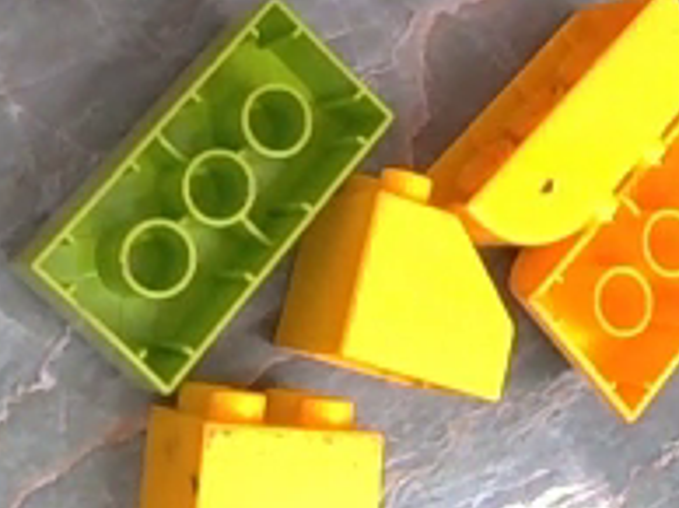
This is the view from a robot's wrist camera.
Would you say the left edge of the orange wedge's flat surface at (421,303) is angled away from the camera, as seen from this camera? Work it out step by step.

Normal (right, down, forward): x=0.37, y=0.03, z=-0.93
Result: no

